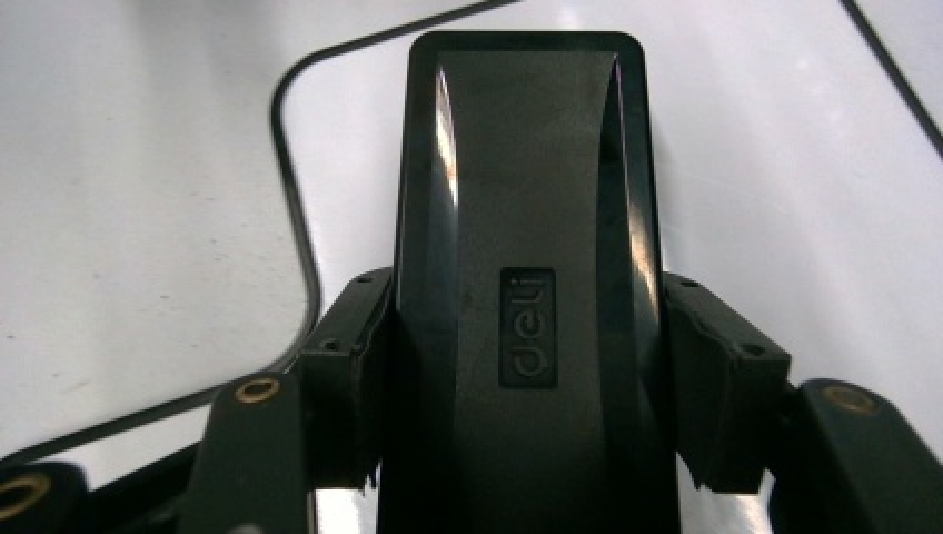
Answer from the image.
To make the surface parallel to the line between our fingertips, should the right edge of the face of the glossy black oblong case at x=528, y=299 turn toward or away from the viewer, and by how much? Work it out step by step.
Normal (right, down, forward): [-0.05, -0.24, -0.97]
Line between the fingertips: [1.00, 0.01, 0.01]
Result: Turn it 4 deg away from the viewer
